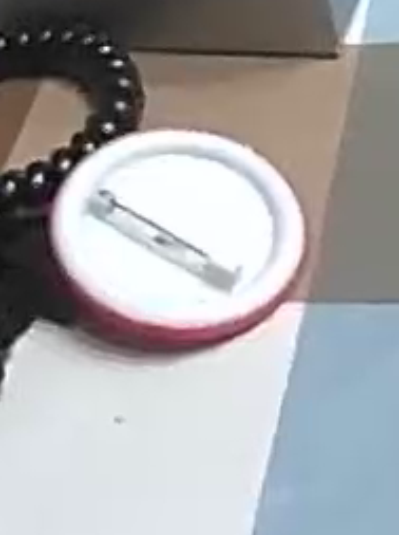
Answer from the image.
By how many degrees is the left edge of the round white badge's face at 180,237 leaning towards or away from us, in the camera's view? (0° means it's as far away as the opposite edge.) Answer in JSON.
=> {"direction": "towards", "degrees": 2}
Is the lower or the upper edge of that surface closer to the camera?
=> The lower edge
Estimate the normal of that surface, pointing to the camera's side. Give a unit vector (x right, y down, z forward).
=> (0.04, -0.57, -0.82)
